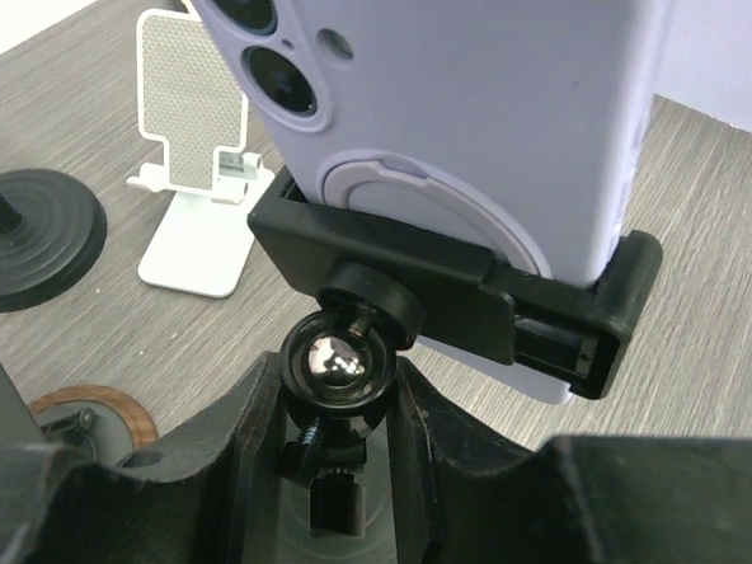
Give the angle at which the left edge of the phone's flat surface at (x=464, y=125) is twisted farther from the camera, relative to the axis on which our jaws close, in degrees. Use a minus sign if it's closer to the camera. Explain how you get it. Normal (right, down, forward): x=-0.46, y=0.80, z=-0.39
Line between the fingertips: x=1.00, y=0.00, z=0.07
Result: 29
